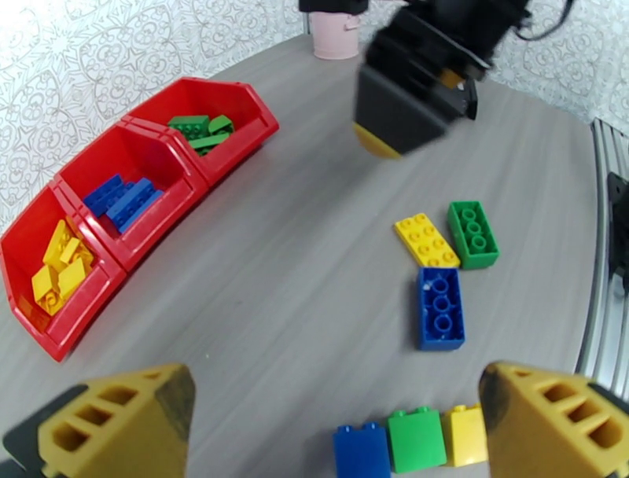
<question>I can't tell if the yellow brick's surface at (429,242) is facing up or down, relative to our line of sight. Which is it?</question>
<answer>up</answer>
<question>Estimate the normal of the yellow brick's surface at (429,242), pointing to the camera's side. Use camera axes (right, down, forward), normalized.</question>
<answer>[-0.14, -0.61, -0.78]</answer>
